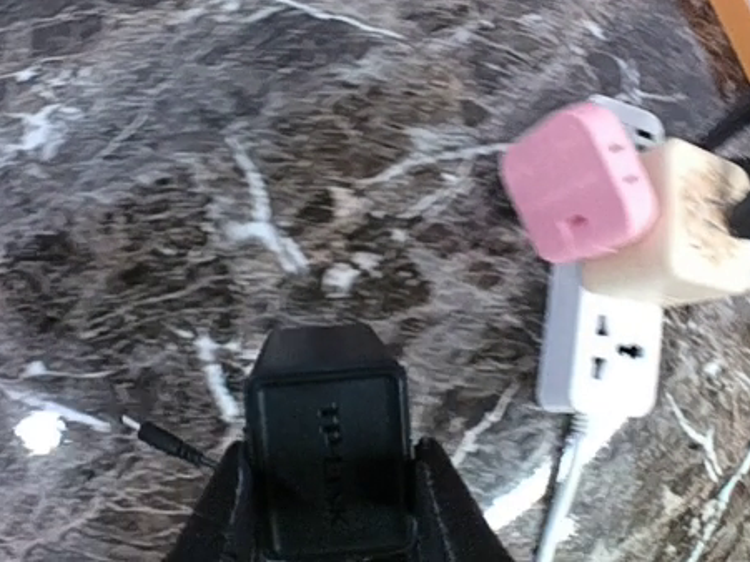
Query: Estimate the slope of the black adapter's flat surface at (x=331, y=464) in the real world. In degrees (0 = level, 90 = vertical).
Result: 11°
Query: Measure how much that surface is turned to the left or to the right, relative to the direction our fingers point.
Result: 5° right
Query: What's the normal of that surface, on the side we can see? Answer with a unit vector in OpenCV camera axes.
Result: (0.13, 0.03, -0.99)
